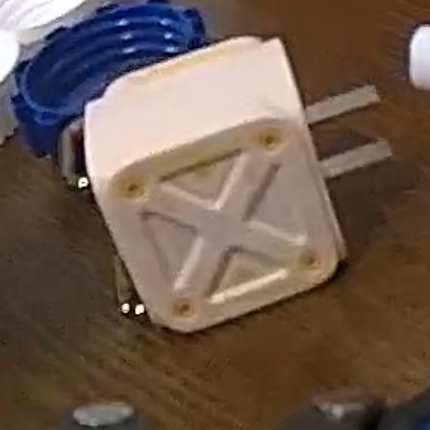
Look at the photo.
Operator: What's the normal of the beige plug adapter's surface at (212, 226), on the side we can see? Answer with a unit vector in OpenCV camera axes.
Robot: x=0.10, y=0.54, z=-0.84
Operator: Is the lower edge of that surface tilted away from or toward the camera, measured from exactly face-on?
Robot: Away.
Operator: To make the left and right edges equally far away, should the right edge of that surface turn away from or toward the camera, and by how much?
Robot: Turn it toward the camera by 7 degrees.
